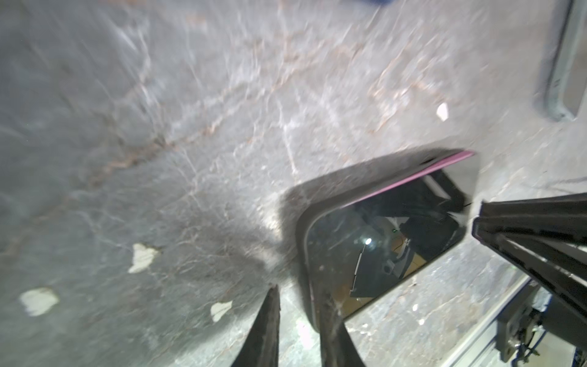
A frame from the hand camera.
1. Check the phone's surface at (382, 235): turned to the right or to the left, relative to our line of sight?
right
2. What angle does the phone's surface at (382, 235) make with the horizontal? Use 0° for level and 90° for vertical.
2 deg
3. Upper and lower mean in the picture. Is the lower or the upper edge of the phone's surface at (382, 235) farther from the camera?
lower
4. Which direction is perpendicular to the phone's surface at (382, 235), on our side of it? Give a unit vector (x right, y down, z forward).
(0.42, 0.21, -0.88)
